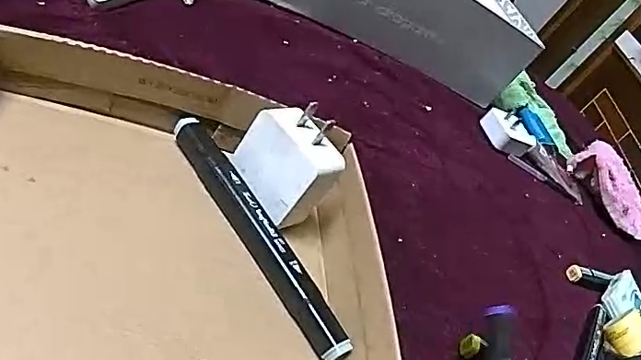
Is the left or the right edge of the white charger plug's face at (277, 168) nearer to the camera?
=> Right
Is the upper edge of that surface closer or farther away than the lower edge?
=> Closer
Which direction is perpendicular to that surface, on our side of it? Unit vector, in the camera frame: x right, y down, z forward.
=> x=-0.58, y=0.14, z=-0.80
